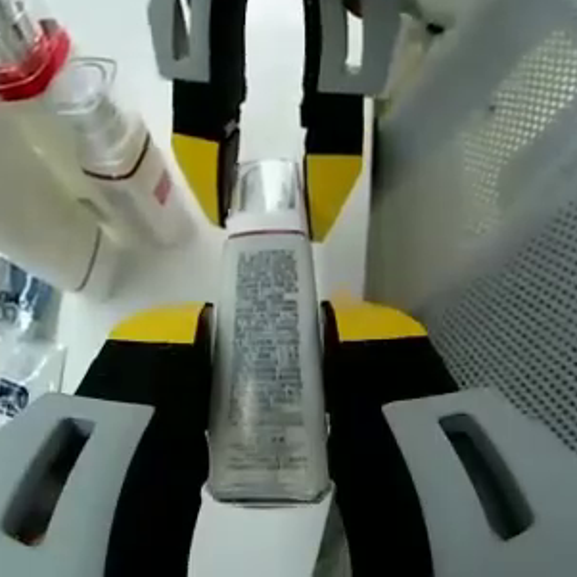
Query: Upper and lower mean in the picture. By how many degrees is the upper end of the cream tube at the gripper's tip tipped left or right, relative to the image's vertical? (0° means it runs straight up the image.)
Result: right by 1°
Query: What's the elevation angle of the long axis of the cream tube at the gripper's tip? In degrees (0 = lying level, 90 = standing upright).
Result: 20°
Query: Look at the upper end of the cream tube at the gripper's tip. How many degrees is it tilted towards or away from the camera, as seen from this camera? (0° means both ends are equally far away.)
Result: away by 37°
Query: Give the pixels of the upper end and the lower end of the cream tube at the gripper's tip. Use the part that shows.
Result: <272, 160> and <265, 504>
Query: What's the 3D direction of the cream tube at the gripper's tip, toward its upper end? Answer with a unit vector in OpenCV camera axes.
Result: [-0.02, -0.80, 0.59]
